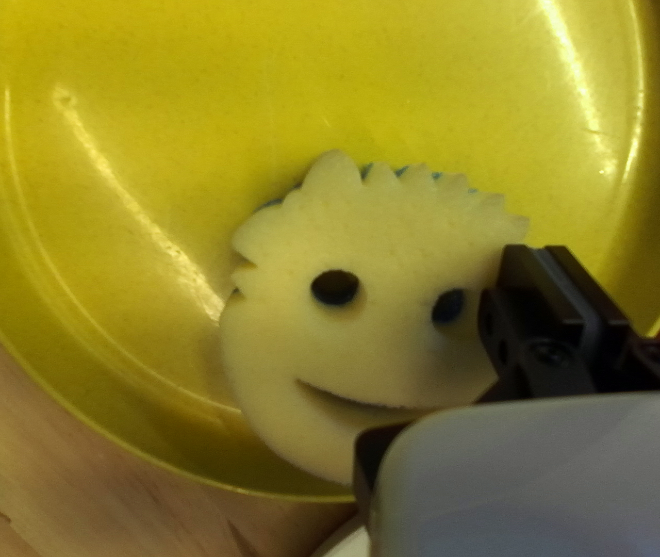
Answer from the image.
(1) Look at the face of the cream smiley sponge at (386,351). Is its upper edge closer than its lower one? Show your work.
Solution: Normal (right, down, forward): (-0.05, 0.18, -0.98)
Result: Yep
